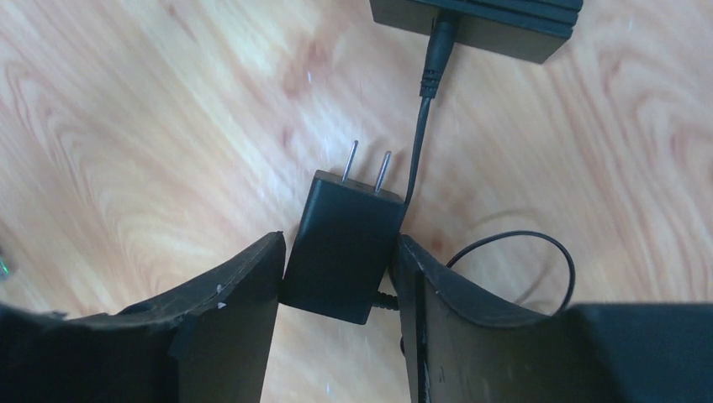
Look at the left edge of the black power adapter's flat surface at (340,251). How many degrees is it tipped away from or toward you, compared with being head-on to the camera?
Away from me by 5 degrees
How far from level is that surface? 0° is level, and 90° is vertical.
8 degrees
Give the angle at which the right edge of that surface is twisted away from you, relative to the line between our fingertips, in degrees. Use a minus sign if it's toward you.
-2
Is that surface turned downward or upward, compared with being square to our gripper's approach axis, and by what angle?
Upward by 43 degrees
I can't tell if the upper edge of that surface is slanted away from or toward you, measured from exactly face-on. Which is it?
Toward me
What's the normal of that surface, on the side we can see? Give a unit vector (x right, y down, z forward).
[-0.03, 0.13, -0.99]
